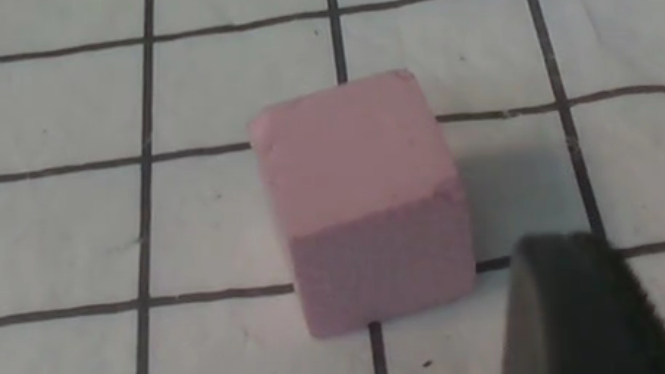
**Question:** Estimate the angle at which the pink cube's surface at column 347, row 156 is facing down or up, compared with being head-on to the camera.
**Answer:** Up by 37 deg

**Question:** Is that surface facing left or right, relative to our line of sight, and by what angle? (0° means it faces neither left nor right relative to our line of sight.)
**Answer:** Left by 7 deg

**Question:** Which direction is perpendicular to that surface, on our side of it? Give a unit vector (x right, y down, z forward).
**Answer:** (-0.11, -0.58, -0.80)

